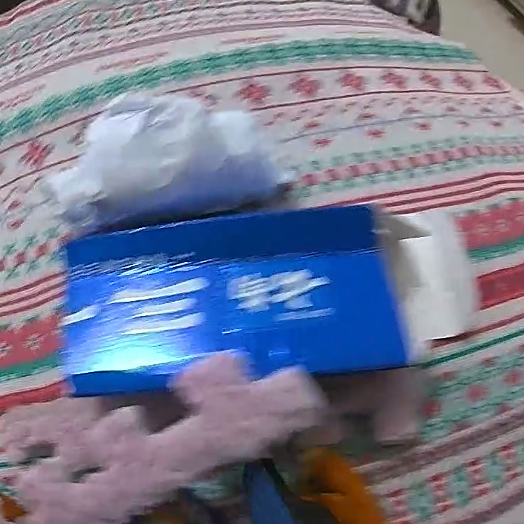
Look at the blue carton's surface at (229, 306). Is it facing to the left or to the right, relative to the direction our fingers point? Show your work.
Normal (right, down, forward): [0.03, -0.53, -0.85]
Fingers: [-0.33, -0.06, 0.94]
Result: To the left

